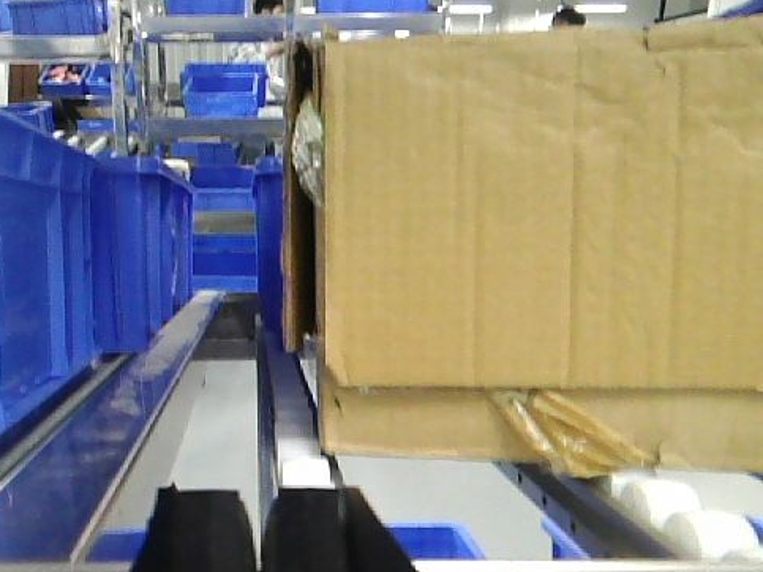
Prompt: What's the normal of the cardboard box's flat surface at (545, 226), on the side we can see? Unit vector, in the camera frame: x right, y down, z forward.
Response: x=0.04, y=0.03, z=-1.00

